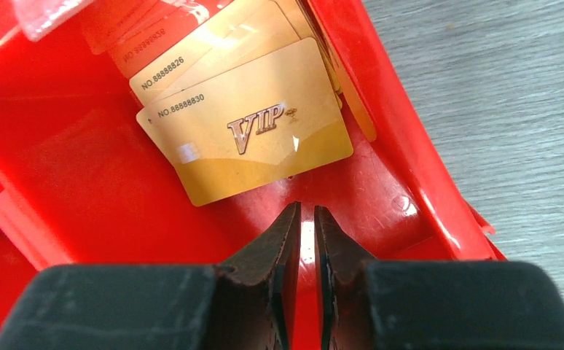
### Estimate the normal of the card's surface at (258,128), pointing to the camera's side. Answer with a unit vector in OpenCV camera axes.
(-0.22, 0.31, -0.93)

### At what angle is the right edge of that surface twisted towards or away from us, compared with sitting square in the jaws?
7 degrees towards

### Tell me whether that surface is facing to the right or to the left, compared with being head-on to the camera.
Left

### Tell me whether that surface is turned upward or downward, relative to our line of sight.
Down

